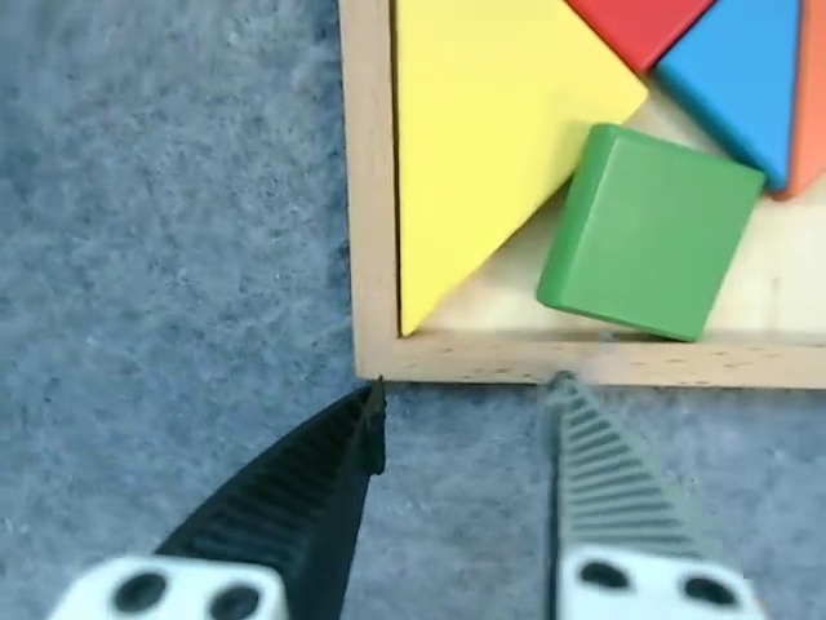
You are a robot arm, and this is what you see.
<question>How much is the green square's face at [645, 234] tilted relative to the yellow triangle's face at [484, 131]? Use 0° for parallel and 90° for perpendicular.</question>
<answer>9 deg</answer>
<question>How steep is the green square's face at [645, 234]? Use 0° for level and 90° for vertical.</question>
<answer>8 deg</answer>
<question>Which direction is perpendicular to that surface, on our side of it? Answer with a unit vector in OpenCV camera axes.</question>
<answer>x=0.04, y=0.19, z=-0.98</answer>
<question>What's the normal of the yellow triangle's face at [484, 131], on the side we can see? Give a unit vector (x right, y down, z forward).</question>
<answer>x=-0.11, y=0.18, z=-0.98</answer>
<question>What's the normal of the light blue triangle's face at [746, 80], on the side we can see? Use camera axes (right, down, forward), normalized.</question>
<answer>x=-0.11, y=0.19, z=-0.98</answer>
